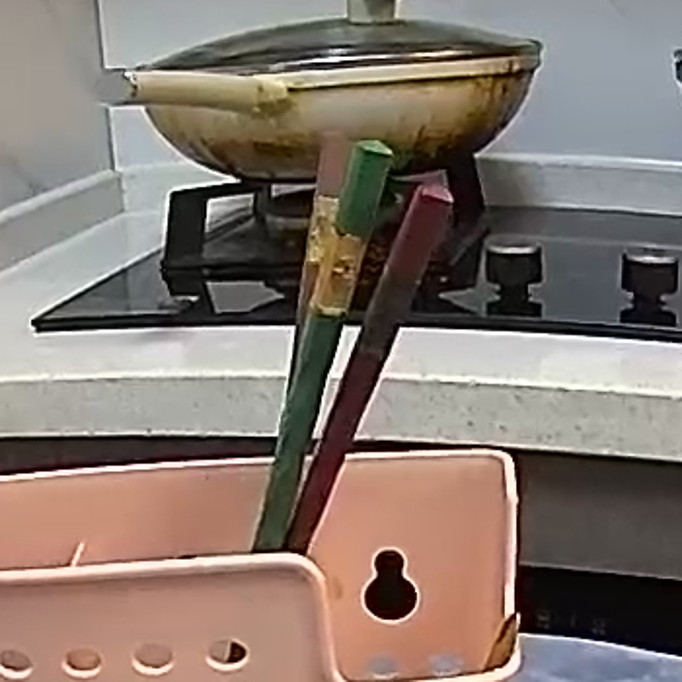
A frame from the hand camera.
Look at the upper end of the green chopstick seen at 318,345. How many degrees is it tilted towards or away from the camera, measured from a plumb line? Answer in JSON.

{"direction": "towards", "degrees": 5}

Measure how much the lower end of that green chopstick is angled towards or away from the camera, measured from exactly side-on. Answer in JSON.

{"direction": "away", "degrees": 21}

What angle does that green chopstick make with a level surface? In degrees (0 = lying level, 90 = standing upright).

73 degrees

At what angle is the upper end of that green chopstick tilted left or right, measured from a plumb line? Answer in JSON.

{"direction": "right", "degrees": 16}

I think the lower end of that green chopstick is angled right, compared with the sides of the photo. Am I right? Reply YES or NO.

NO

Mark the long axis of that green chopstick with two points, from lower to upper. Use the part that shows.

265,553 and 374,140

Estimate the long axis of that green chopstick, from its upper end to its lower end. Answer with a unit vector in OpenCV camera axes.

x=-0.24, y=0.91, z=0.34

